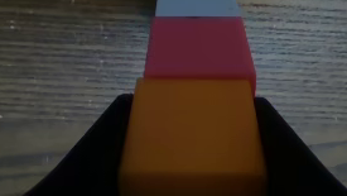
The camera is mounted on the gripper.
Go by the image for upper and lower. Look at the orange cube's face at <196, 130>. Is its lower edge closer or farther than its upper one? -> Closer.
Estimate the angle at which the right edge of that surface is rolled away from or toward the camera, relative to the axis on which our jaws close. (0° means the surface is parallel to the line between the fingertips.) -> Away by 1 degree.
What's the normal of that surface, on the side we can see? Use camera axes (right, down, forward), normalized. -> x=-0.02, y=-0.68, z=-0.74
